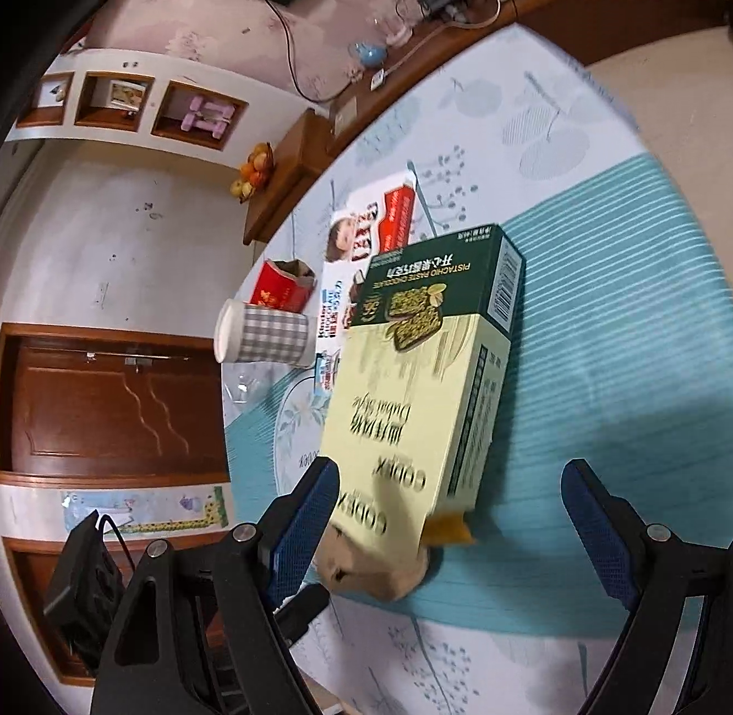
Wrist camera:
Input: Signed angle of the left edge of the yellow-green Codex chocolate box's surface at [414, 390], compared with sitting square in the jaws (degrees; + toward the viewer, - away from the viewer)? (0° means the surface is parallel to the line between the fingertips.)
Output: -35
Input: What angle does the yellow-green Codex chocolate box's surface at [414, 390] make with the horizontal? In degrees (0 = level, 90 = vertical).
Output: 9 degrees
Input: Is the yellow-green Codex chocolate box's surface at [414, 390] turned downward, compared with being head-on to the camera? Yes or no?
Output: No
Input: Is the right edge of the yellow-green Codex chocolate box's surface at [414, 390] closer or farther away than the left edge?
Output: Closer
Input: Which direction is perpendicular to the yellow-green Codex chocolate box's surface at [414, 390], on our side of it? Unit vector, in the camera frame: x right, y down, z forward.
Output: x=-0.74, y=-0.24, z=-0.63
